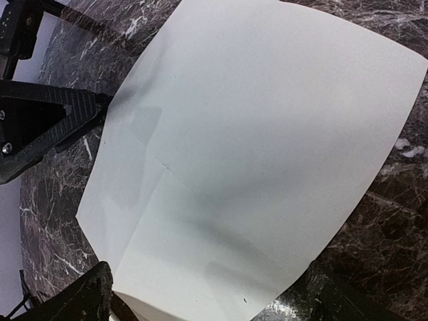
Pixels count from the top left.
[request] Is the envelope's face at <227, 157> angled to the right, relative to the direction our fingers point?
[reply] Nope.
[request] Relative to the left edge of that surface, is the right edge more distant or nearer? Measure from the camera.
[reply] Nearer.
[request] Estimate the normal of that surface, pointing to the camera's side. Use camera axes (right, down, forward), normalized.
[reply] x=-0.51, y=-0.11, z=-0.85
